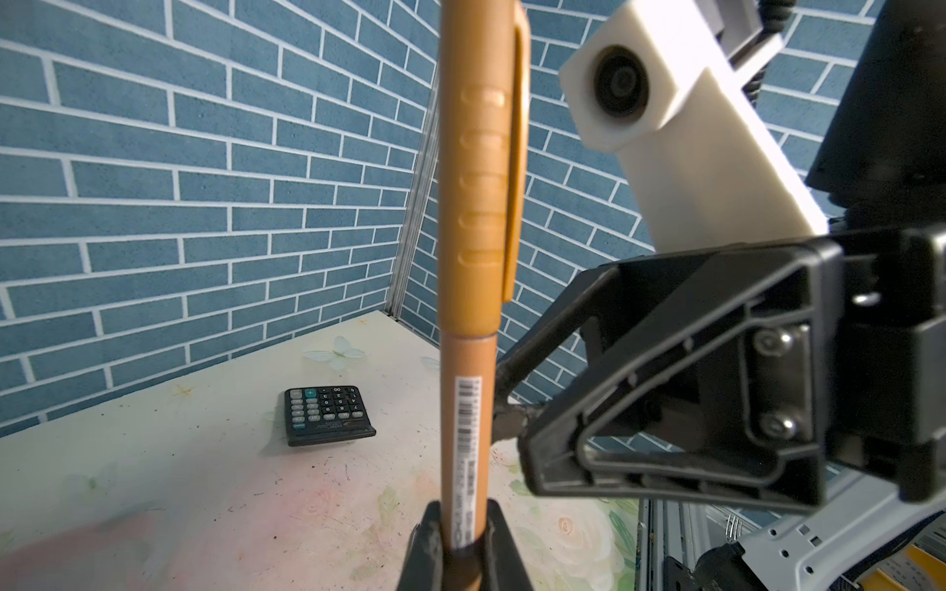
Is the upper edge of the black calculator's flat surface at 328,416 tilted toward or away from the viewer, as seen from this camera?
away

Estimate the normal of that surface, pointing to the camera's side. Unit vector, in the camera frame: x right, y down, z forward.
(0.26, -0.93, -0.26)

